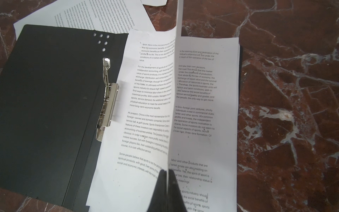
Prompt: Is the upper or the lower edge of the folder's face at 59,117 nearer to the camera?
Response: Lower

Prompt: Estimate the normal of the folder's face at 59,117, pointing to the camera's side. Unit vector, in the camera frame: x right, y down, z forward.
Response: (-0.06, -0.24, -0.97)

